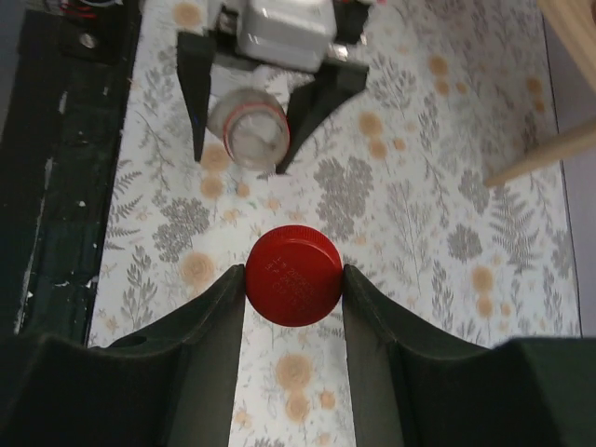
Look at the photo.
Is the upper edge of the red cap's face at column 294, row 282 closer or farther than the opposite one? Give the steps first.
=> Normal (right, down, forward): (0.00, 0.29, -0.96)
Result: Closer.
